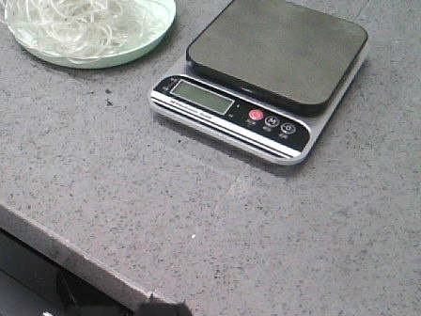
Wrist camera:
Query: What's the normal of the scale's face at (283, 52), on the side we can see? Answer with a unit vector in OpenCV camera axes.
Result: (0.14, -0.67, -0.73)
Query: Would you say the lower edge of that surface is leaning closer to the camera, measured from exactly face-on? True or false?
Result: True.
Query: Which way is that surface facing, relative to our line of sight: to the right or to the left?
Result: Right.
